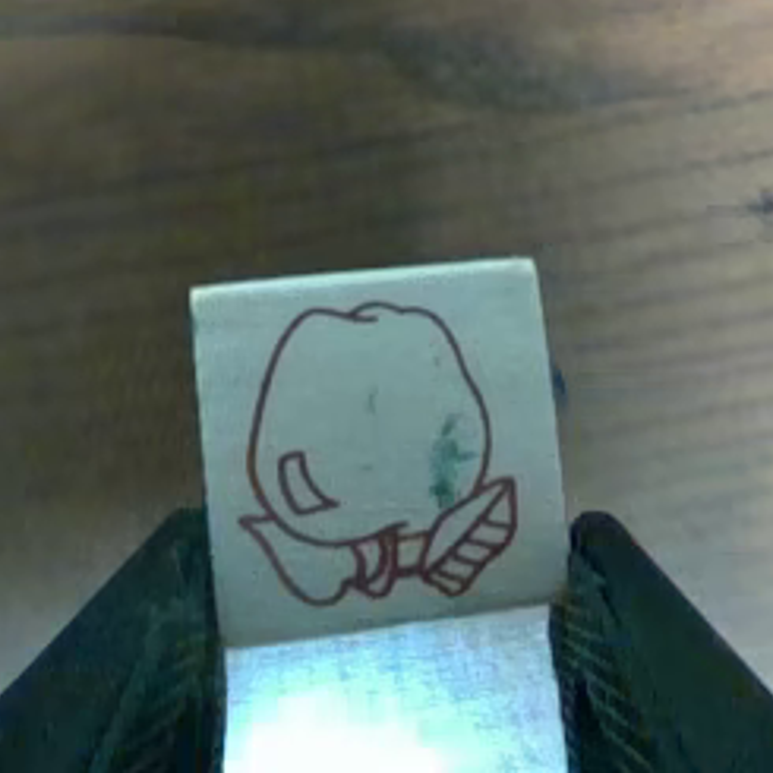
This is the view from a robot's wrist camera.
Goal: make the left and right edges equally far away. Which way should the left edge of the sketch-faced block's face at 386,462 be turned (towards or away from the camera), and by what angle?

Turn it away from the camera by 8 degrees

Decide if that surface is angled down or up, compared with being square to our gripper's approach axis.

Up

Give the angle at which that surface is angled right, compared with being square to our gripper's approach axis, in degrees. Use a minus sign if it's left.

10

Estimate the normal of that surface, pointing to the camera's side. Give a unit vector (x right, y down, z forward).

[0.15, 0.01, -0.99]

